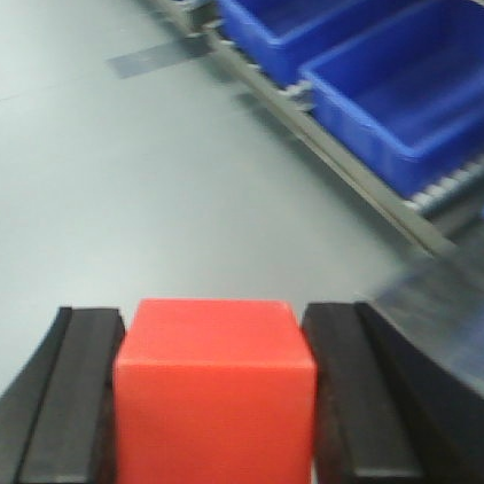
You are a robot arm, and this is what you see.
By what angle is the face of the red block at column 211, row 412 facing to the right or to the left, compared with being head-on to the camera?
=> To the right by 3 degrees.
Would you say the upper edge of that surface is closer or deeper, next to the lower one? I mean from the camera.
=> Closer.
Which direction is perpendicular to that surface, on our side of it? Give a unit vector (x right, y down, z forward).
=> (0.09, 0.30, -0.95)
